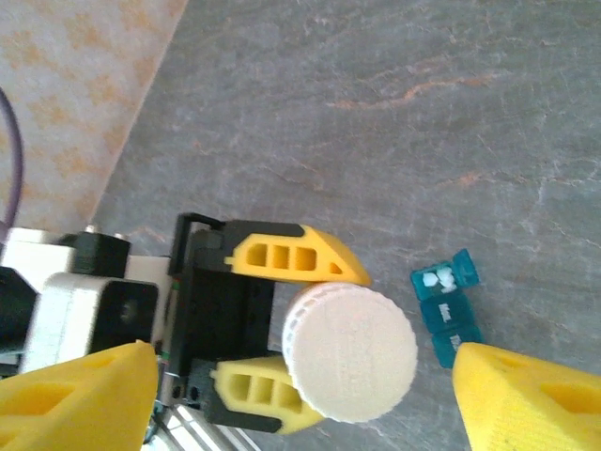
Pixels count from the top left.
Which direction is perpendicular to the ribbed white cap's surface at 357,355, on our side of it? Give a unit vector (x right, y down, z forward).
[0.00, -0.11, -0.99]
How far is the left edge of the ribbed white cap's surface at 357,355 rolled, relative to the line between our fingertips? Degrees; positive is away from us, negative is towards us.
-1
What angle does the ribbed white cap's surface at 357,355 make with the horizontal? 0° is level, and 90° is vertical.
30 deg.
